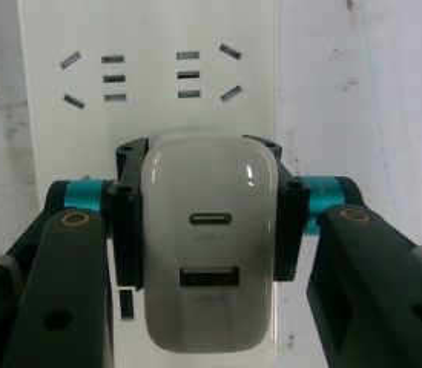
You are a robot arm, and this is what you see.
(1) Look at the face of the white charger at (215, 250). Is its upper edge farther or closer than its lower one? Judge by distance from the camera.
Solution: closer
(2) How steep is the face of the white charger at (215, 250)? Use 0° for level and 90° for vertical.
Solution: 1 degree
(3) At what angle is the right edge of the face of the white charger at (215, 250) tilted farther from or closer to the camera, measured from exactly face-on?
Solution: farther by 7 degrees
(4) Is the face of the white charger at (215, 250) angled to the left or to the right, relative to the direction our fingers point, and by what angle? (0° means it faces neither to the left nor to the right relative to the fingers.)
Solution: left by 1 degree
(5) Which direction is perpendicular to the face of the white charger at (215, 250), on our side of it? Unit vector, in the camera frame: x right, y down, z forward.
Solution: [0.11, 0.17, -0.98]
